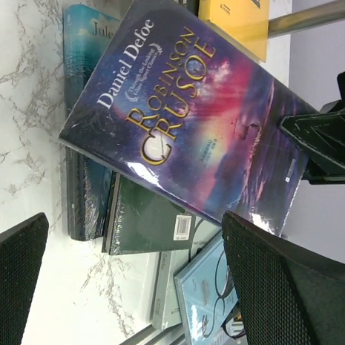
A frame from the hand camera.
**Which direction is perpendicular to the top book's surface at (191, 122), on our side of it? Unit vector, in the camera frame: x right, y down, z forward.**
[0.45, -0.06, -0.89]

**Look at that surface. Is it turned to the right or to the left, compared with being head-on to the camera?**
Right

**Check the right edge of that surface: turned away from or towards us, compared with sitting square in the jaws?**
Away

